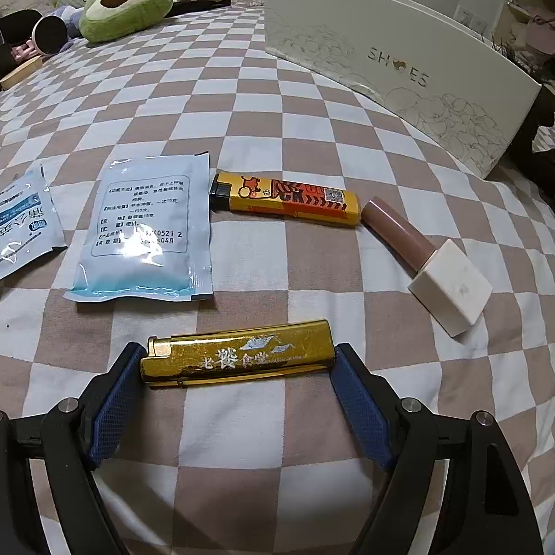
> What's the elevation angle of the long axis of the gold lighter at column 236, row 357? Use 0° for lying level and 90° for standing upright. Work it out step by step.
Ends: right column 332, row 342; left column 140, row 366
Axis, left to right (right, down, forward): [0.98, -0.12, 0.18]
Up: [0.13, -0.46, -0.88]
Result: 2 degrees
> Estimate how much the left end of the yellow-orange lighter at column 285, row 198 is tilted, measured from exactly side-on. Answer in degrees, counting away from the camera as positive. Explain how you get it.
Ends: left column 210, row 189; right column 360, row 212
Axis, right to left (right, down, forward): [-0.99, -0.14, -0.09]
Result: -5
